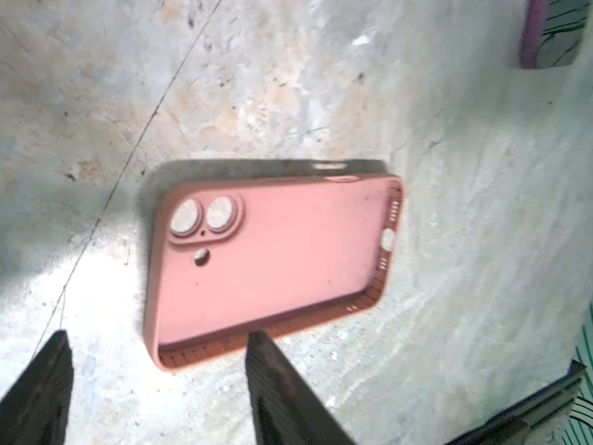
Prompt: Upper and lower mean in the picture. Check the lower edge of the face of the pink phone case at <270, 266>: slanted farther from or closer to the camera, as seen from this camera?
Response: farther

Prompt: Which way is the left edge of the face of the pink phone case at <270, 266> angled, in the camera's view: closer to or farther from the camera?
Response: closer

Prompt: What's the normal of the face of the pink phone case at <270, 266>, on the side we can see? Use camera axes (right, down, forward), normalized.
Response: (0.71, 0.34, -0.61)

